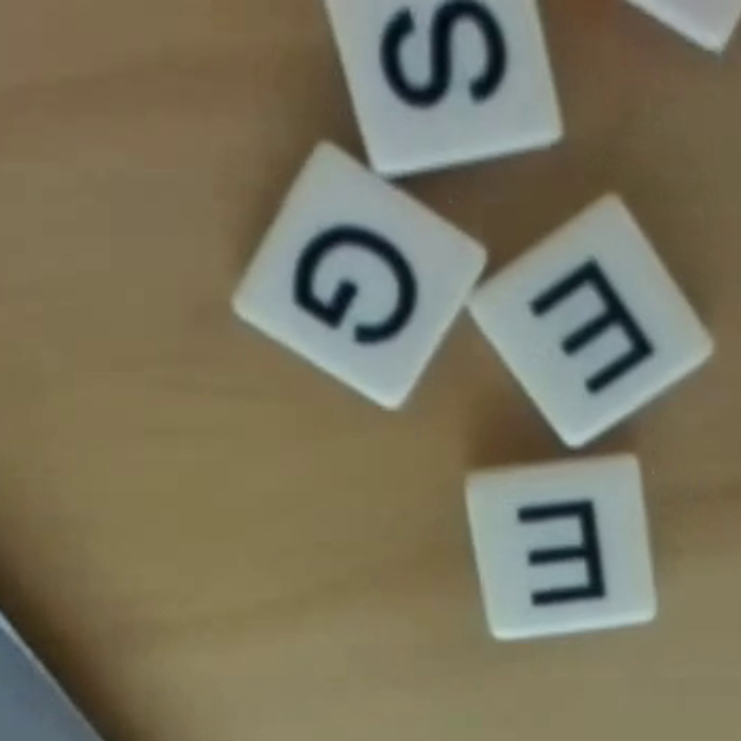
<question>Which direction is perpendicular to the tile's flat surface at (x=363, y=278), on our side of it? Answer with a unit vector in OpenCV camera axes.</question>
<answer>[-0.09, 0.22, -0.97]</answer>
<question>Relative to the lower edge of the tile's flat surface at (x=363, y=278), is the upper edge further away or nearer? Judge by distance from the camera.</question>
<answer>nearer</answer>
